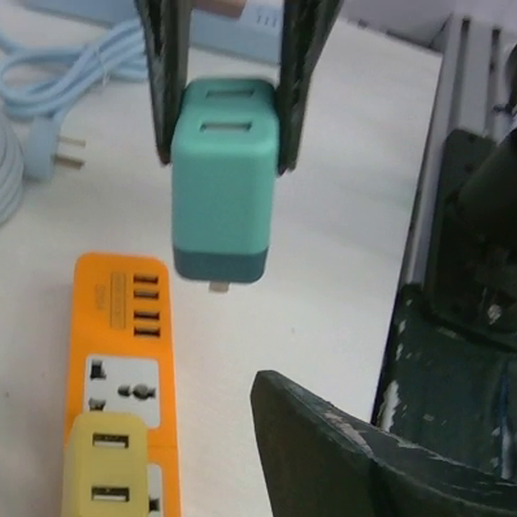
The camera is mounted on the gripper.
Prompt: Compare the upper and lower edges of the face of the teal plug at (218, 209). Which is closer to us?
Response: Upper.

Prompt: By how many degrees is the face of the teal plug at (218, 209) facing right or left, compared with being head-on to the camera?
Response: Left by 6°.

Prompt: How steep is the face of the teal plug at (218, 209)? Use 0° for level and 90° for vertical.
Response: 80°.

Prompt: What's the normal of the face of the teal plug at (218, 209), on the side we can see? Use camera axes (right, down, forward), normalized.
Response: [-0.04, 0.61, -0.79]

